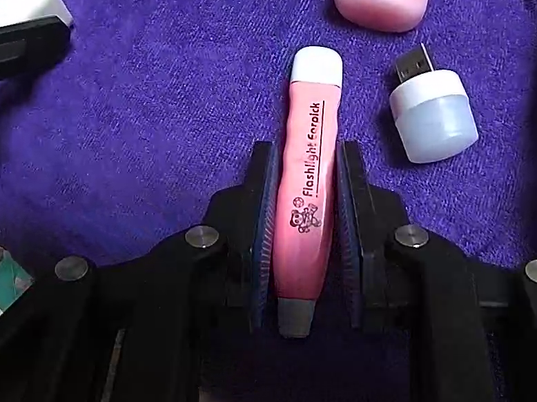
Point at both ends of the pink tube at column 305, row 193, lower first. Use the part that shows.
column 290, row 337 and column 319, row 46
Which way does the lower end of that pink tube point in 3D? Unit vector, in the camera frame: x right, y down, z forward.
(-0.13, 0.98, -0.17)
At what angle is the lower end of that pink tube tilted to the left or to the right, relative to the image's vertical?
6 deg left
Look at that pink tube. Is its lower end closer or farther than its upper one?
Closer
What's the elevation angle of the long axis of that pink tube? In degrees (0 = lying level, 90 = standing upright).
1 deg
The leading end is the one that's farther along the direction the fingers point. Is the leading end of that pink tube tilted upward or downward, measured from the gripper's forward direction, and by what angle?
44 deg up
